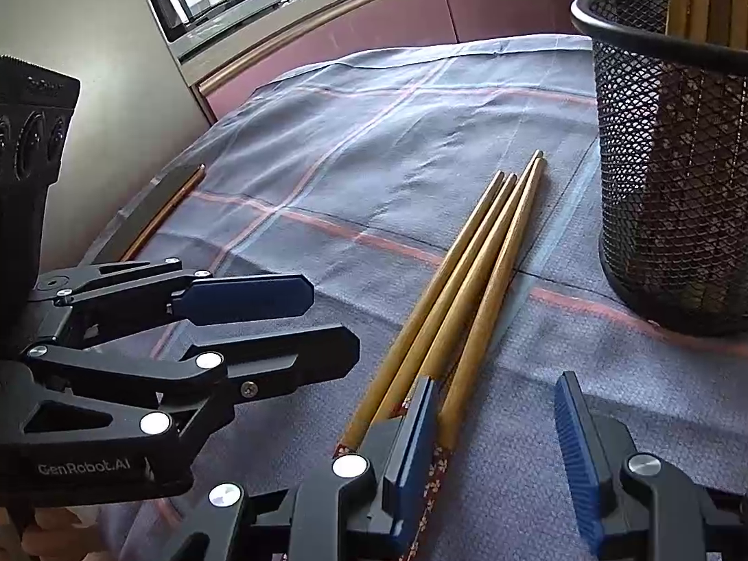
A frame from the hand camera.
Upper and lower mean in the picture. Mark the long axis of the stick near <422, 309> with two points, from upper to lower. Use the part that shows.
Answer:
<504, 173> and <345, 447>
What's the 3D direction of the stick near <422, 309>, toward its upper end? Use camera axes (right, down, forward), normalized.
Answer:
x=0.51, y=-0.74, z=0.44
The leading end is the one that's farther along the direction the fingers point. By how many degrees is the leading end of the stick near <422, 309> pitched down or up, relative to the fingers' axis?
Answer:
up by 38°
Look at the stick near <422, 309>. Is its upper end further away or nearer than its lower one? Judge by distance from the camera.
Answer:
further away
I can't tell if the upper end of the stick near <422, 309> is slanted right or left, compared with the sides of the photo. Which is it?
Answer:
right
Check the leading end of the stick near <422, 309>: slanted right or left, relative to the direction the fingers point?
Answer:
right
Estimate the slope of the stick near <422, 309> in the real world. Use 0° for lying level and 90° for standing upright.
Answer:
1°
